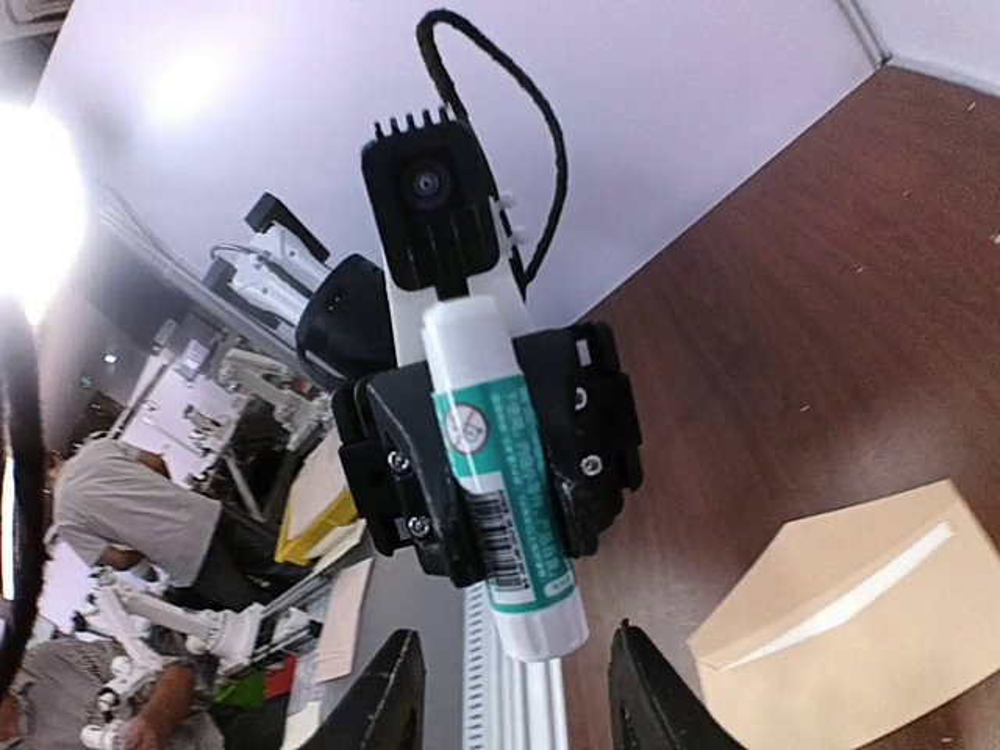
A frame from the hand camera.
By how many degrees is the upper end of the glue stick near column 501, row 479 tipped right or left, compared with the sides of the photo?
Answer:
left by 15 degrees
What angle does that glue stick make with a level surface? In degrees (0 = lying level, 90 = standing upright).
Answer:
43 degrees
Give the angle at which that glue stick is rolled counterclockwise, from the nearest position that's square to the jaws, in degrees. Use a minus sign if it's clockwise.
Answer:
15
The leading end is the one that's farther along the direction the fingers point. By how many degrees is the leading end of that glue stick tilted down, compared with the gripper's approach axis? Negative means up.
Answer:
-62
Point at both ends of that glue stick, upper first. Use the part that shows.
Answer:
column 455, row 299 and column 550, row 658
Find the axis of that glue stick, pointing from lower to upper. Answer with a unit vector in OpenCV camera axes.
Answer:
(-0.25, -0.97, 0.07)
